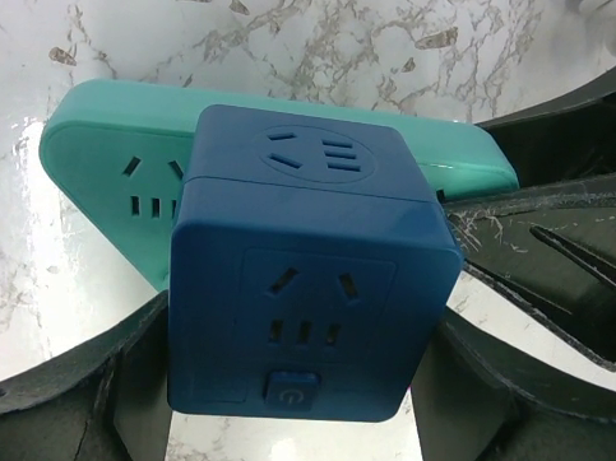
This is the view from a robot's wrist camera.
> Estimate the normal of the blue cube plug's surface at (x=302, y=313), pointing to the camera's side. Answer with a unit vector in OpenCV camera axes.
[0.07, 0.54, -0.84]
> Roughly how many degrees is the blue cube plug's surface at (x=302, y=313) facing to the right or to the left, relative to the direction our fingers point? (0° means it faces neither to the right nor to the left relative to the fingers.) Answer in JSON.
{"direction": "right", "degrees": 4}
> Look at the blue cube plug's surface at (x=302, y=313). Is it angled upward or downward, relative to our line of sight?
down
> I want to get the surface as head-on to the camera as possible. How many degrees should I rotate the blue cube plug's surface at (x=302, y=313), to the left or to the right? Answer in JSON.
{"turn": "left", "degrees": 5}
